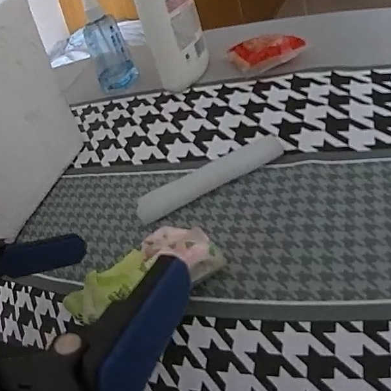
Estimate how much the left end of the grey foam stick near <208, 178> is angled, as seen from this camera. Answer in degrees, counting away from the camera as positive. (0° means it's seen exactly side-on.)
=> -3
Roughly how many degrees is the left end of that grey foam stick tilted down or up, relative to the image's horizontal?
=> 27° down.
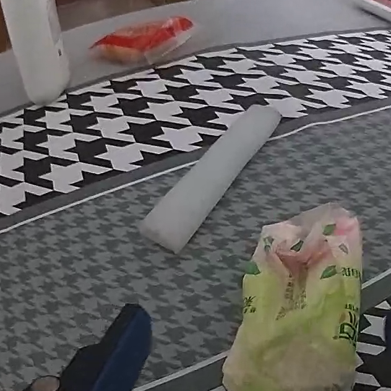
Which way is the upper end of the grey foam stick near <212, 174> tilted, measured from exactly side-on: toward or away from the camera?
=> Away.
